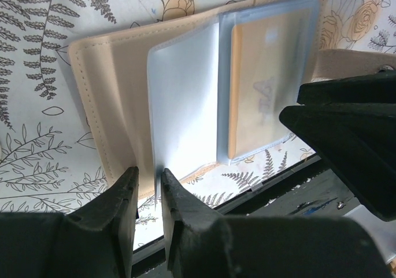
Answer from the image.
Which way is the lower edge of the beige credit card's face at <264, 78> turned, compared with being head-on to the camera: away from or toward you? Away from me
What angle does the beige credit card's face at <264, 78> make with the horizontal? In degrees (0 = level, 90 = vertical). 2 degrees
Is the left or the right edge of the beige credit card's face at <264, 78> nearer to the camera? The left edge
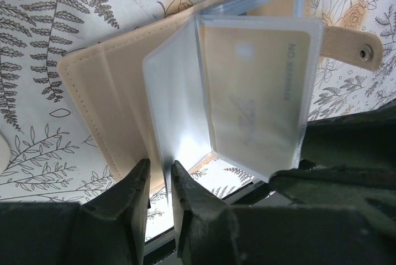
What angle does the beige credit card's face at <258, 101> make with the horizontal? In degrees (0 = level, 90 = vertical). 78 degrees
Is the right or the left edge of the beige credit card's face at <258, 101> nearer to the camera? The right edge
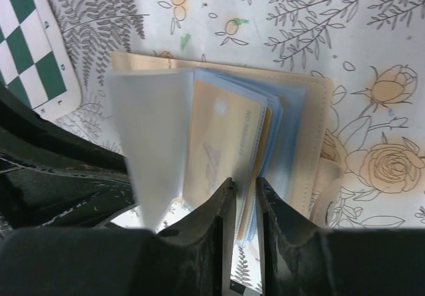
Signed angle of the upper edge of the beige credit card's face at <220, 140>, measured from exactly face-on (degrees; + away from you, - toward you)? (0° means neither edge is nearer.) -10
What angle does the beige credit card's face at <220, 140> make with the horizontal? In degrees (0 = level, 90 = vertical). 9 degrees
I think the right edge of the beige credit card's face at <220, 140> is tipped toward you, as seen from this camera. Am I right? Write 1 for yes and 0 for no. 1
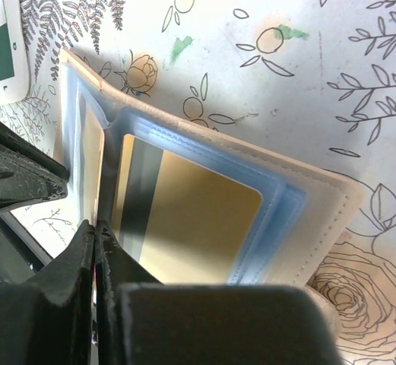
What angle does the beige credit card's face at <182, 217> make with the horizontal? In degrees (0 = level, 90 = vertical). 11 degrees
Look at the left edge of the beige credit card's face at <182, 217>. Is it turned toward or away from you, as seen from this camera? Away from me
